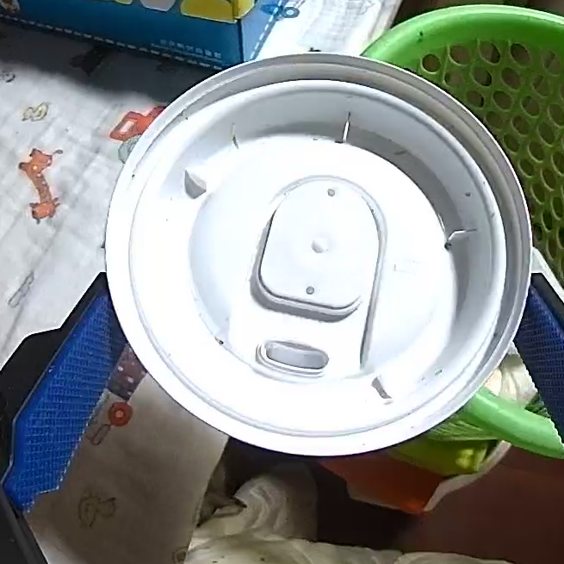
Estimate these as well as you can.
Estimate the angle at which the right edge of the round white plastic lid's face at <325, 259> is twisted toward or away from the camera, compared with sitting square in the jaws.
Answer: 1 degree toward the camera
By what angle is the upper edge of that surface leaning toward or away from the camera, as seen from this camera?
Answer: 17 degrees away from the camera
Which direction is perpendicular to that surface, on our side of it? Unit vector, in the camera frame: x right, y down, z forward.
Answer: (-0.07, -0.25, -0.97)
